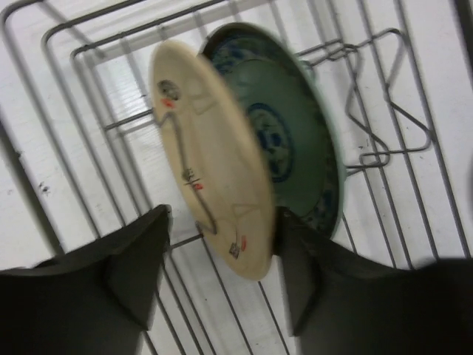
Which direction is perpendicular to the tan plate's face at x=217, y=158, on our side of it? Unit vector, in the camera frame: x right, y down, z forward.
x=-0.82, y=0.36, z=-0.44
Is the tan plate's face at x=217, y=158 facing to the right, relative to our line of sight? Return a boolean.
False
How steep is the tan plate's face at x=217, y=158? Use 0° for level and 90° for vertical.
68°
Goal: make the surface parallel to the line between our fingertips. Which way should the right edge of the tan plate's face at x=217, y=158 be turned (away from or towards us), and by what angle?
Turn it 56° away from us
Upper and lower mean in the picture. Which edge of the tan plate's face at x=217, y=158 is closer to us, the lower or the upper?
The upper edge
